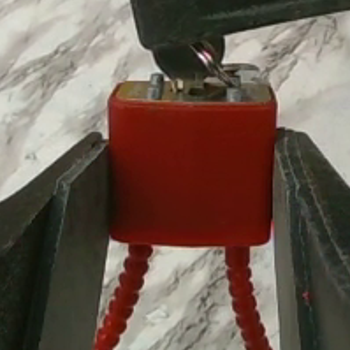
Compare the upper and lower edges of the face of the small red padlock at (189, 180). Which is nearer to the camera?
Upper.
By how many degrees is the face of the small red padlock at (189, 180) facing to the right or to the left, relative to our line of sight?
1° left.
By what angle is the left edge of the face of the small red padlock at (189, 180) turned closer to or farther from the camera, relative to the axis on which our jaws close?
1° closer.
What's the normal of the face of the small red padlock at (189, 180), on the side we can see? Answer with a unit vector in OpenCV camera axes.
x=-0.04, y=0.28, z=-0.96
